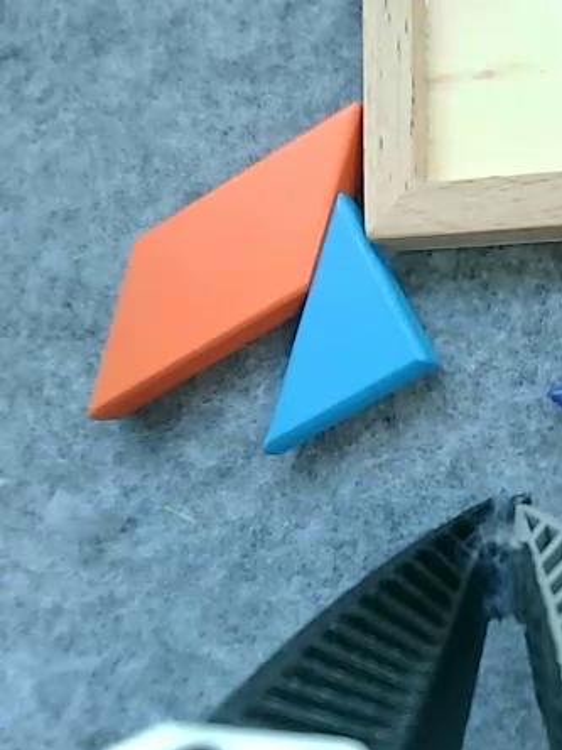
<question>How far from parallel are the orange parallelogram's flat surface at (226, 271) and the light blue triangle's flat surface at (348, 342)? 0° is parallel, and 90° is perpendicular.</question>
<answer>1 degree</answer>
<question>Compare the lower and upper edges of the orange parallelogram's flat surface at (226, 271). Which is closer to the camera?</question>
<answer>Lower</answer>
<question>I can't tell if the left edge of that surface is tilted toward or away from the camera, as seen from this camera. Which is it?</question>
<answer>Away</answer>
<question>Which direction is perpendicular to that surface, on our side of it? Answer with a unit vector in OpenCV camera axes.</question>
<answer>[-0.48, -0.11, -0.87]</answer>
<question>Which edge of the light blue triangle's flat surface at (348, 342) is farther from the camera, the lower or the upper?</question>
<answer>Upper</answer>
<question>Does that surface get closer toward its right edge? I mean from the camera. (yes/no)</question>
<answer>Yes</answer>
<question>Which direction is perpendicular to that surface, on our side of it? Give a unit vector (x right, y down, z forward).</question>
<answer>[-0.48, -0.10, -0.87]</answer>
